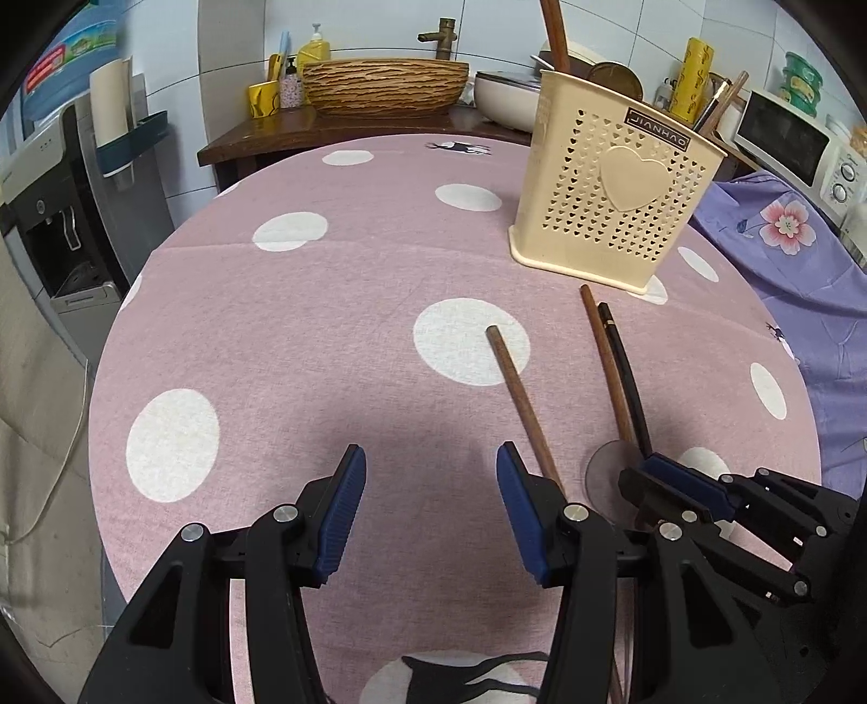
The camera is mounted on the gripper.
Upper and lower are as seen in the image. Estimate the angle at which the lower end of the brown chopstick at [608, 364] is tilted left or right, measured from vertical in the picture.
16 deg right
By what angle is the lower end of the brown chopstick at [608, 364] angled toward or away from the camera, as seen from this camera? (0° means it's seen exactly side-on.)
34 deg toward the camera
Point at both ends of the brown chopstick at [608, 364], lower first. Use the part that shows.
[628, 445] and [582, 285]
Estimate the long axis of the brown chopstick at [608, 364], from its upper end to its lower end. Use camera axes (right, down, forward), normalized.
x=-0.06, y=0.79, z=-0.61
